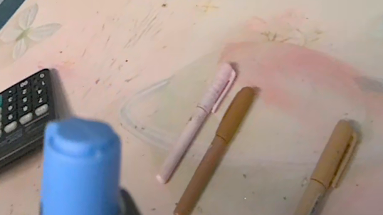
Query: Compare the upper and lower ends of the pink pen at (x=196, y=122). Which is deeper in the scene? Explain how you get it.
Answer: Ends: upper (x=232, y=64); lower (x=159, y=181)
Axis, lower to upper (right, down, forward): [0.54, -0.76, 0.36]
Result: upper
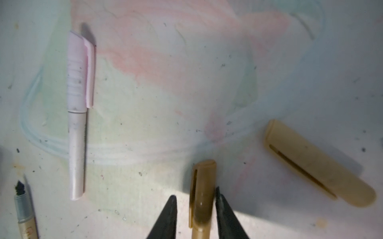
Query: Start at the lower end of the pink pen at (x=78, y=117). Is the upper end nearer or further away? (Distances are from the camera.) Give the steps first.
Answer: Ends: upper (x=80, y=34); lower (x=76, y=199)
Axis, lower to upper (right, down, forward): [0.19, -0.97, -0.16]
Result: nearer
